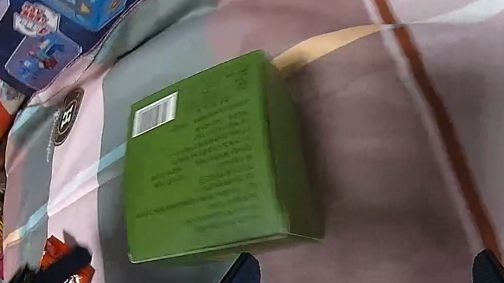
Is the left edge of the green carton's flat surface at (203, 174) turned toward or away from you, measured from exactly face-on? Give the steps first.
Normal (right, down, forward): x=-0.44, y=-0.31, z=-0.84
Result: Away from me.

